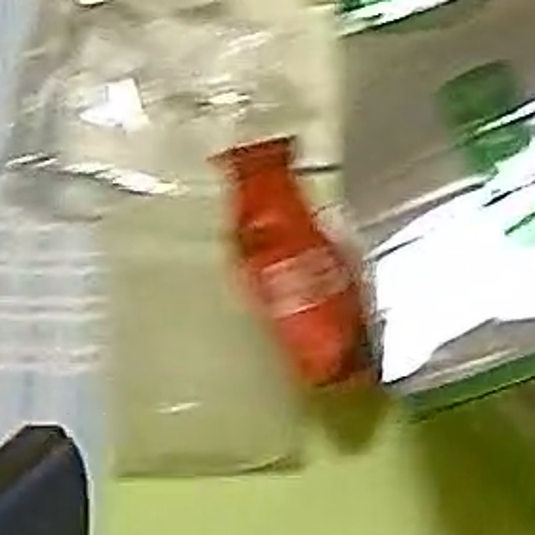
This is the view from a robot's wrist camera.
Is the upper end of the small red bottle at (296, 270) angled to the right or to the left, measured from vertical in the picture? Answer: left
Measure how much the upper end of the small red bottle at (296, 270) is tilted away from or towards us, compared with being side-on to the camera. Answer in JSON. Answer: {"direction": "away", "degrees": 9}
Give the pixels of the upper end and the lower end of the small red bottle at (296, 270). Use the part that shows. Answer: (241, 144) and (352, 396)
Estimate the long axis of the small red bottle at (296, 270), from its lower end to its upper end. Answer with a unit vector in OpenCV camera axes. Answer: x=-0.39, y=-0.91, z=0.16
